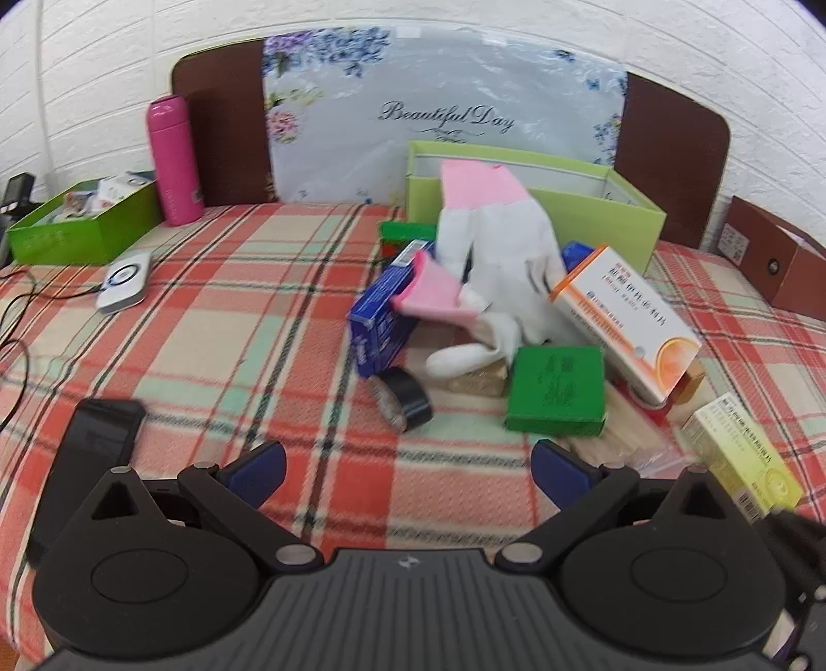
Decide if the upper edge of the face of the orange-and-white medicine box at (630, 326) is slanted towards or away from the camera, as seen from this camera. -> away
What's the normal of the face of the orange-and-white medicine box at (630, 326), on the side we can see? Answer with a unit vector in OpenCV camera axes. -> (-0.10, -0.35, -0.93)
